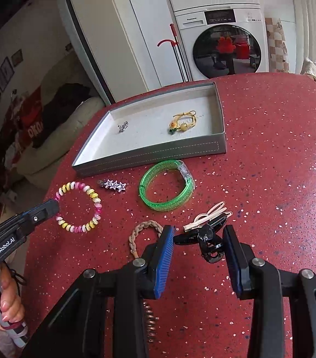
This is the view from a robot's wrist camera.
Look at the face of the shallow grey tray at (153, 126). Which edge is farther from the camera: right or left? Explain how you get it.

Normal (right, down, forward): [-0.38, -0.60, -0.70]
Result: The left edge

